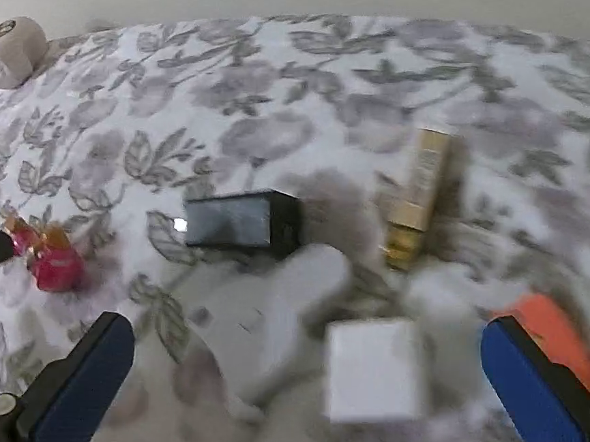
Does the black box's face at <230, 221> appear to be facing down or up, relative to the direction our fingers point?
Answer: up
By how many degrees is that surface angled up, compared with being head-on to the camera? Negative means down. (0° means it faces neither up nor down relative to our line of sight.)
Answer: 8
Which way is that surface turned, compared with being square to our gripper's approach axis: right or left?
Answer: left
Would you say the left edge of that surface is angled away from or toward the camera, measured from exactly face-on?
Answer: away from the camera
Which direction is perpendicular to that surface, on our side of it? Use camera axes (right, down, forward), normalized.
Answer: x=-0.43, y=-0.11, z=-0.90
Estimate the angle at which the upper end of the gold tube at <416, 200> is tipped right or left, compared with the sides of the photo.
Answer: right by 18 degrees
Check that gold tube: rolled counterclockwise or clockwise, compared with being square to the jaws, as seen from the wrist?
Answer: clockwise
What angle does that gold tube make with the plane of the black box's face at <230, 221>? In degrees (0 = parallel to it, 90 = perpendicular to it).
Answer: 25 degrees
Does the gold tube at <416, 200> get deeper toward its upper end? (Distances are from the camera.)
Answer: yes
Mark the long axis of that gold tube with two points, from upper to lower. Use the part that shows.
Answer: <438, 130> and <392, 270>
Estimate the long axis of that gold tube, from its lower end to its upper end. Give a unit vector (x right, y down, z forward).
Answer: x=0.41, y=-0.83, z=0.38
